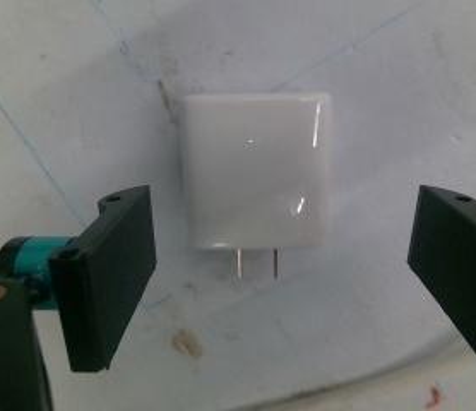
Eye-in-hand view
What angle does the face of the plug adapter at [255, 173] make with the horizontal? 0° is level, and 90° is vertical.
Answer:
1 degree
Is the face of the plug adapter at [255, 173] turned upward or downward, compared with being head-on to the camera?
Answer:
down
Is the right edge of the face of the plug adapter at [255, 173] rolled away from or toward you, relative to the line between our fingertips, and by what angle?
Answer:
toward by 2 degrees
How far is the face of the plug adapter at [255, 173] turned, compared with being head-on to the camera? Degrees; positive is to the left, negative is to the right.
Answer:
1
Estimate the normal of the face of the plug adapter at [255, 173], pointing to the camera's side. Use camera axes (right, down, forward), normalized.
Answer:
[-0.07, 0.24, -0.97]
